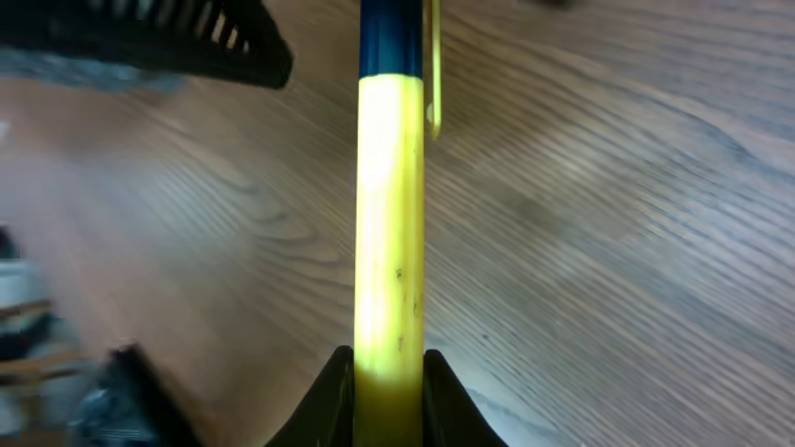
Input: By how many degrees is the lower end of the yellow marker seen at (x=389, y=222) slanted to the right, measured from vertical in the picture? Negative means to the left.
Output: -1
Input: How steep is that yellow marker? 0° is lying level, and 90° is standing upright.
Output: 4°
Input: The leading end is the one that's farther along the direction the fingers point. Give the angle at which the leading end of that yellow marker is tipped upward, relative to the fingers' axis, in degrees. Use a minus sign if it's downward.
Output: 60
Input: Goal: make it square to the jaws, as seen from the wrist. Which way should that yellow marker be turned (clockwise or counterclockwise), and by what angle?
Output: Turn it 1° CCW
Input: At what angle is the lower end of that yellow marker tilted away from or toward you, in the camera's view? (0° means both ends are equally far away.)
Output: 7° toward
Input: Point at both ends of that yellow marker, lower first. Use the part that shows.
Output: (x=385, y=446) and (x=393, y=0)
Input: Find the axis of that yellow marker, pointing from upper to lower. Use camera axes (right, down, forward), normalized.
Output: [-0.01, 1.00, -0.09]
